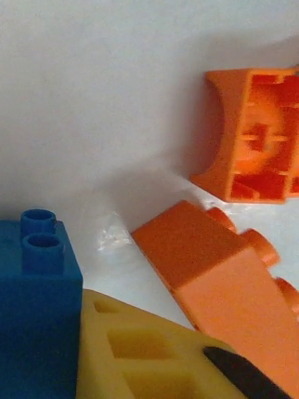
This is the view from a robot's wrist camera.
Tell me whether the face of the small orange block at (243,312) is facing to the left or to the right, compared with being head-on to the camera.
right
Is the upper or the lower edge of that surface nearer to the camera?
upper
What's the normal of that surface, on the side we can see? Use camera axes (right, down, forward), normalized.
(0.34, 0.29, -0.90)
